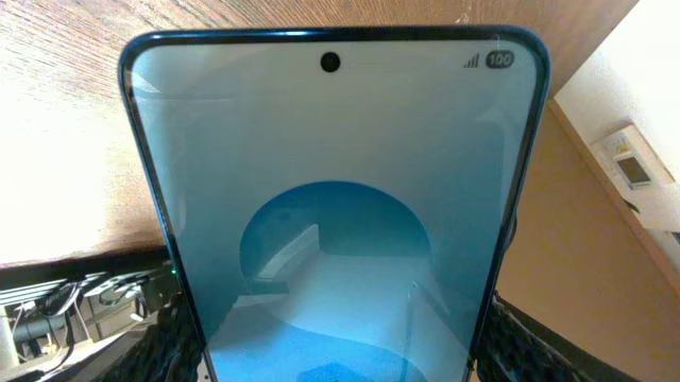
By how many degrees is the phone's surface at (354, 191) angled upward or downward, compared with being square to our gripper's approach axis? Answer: Downward by 1°
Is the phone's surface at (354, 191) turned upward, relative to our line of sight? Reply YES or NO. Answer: NO
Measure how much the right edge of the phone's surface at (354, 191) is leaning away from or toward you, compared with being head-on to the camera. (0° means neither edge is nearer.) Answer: 0°
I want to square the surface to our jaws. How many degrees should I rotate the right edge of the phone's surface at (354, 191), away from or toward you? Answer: Turn it away from me by 2°
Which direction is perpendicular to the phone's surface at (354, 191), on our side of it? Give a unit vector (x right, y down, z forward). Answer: x=-0.03, y=0.45, z=-0.89
